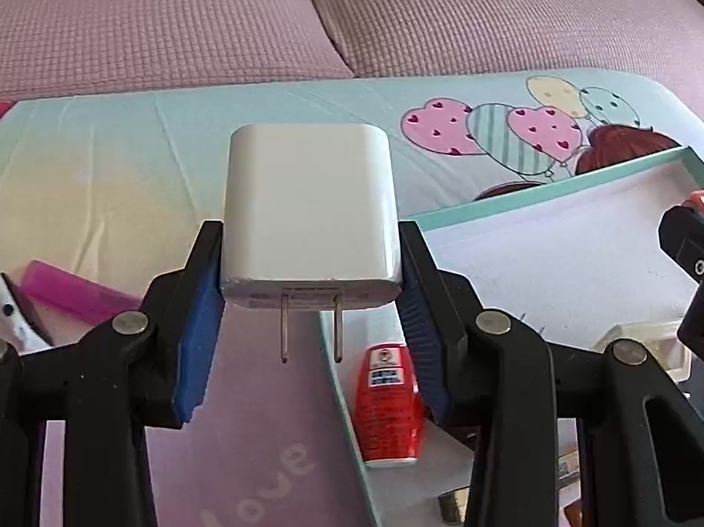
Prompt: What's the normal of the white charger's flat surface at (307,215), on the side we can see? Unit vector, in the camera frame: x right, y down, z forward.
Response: [0.15, -0.29, -0.95]

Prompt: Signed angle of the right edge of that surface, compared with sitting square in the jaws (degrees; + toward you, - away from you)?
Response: -3

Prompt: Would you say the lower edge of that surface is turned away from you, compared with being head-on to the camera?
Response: No

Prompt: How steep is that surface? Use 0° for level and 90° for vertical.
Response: 14 degrees

